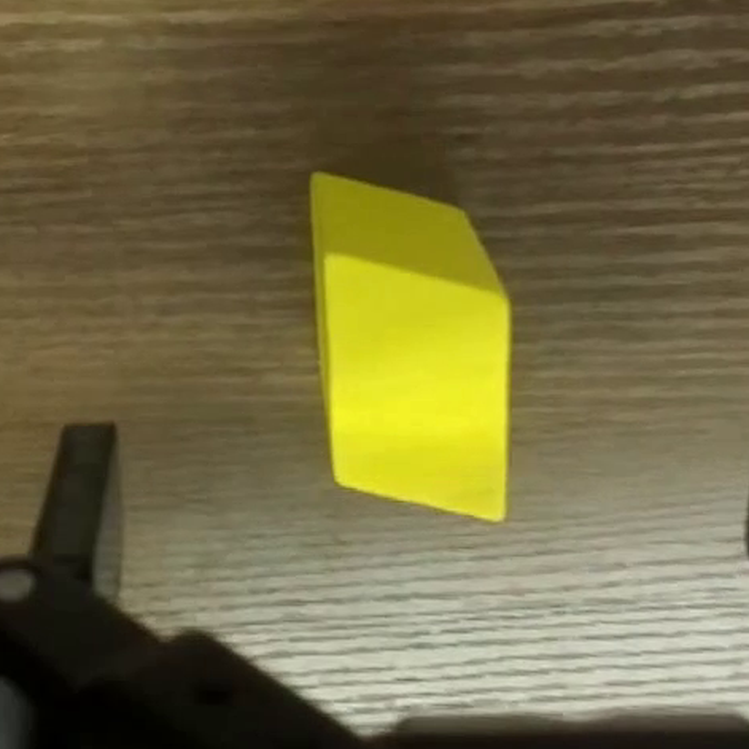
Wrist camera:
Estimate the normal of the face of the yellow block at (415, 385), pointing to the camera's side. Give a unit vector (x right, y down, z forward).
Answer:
(-0.03, 0.46, -0.89)
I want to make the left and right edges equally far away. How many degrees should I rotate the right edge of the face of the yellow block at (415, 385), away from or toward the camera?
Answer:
0 degrees
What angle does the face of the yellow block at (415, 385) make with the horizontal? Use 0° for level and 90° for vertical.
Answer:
7 degrees
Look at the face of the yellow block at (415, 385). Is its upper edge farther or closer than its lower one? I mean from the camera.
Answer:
Closer
